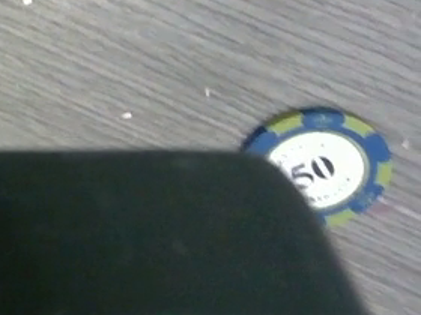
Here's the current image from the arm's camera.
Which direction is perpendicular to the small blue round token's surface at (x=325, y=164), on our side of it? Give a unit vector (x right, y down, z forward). [0.33, 0.52, -0.79]
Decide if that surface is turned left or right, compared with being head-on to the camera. Right
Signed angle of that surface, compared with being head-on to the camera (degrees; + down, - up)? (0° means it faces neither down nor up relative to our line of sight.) 35
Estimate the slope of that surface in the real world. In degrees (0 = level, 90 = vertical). 1 degree
